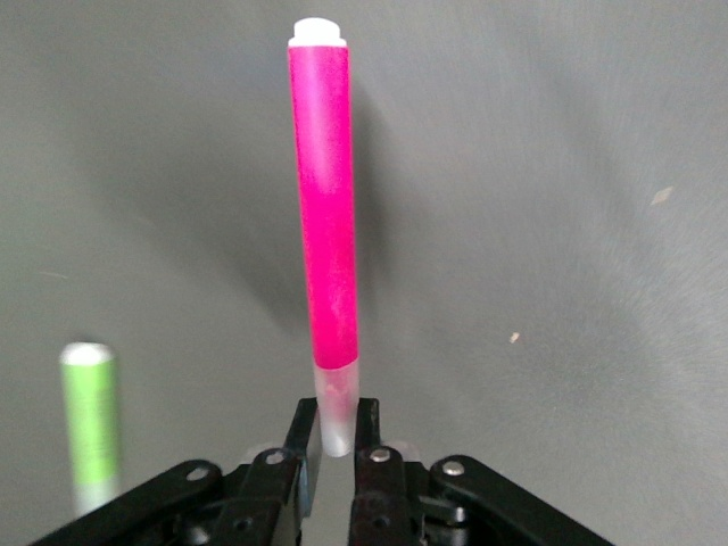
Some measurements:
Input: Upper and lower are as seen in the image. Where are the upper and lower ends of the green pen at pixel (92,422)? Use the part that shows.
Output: (87,341) and (97,510)
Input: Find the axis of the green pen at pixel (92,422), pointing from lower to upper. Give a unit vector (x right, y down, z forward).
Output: (0.24, -0.87, -0.44)
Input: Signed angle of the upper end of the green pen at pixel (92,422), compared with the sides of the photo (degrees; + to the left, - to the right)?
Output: 3
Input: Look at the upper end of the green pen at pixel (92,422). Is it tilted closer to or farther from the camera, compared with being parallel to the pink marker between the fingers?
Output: Closer to the camera.
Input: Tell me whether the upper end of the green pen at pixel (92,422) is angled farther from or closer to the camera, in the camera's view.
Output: Closer to the camera.
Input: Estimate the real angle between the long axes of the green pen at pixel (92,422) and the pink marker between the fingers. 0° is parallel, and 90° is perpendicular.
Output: 16°.
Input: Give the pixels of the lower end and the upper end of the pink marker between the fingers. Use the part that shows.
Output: (342,456) and (313,18)
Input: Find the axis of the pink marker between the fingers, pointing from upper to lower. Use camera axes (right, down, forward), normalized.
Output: (0.03, 0.92, 0.39)
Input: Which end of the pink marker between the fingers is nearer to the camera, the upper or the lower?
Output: The upper end.
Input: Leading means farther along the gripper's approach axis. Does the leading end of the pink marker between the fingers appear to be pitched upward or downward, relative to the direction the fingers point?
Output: Downward.
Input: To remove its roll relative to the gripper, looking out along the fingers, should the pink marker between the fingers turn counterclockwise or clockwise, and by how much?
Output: Turn it 1° clockwise.
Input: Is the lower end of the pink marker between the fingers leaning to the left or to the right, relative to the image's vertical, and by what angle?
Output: 4° to the right.
